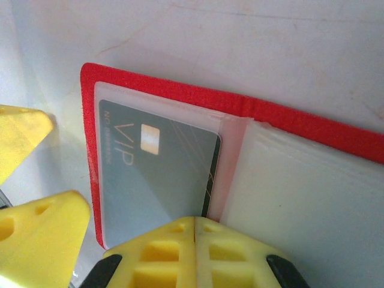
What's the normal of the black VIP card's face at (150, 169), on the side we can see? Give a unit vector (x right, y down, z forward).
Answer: [-0.50, 0.34, -0.80]
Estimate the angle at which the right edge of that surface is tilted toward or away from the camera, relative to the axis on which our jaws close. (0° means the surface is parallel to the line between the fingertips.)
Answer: 30 degrees toward
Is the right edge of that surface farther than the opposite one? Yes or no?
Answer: No
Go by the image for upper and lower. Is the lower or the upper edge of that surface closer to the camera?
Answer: Upper
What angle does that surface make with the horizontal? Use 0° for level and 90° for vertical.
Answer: 9 degrees
